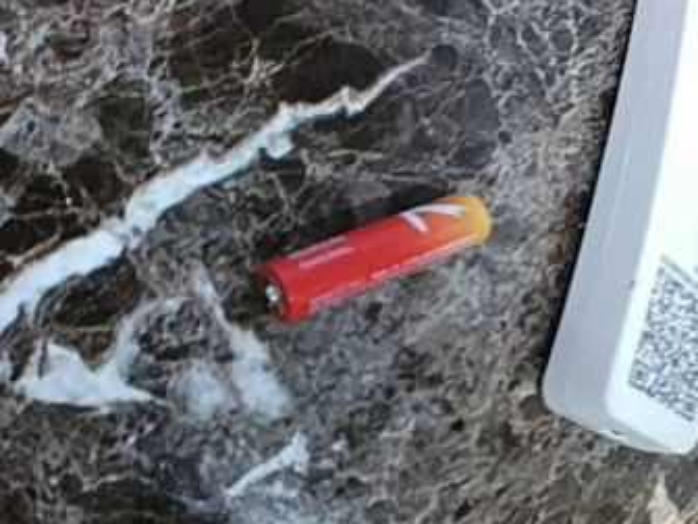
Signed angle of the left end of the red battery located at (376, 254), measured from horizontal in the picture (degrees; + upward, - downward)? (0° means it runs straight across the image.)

-22

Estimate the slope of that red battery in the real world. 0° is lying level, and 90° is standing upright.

2°

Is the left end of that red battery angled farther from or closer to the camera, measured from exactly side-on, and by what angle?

Closer by 29°

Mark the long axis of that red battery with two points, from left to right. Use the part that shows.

(266, 298) and (487, 211)

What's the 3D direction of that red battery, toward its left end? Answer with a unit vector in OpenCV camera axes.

[-0.84, 0.33, -0.43]

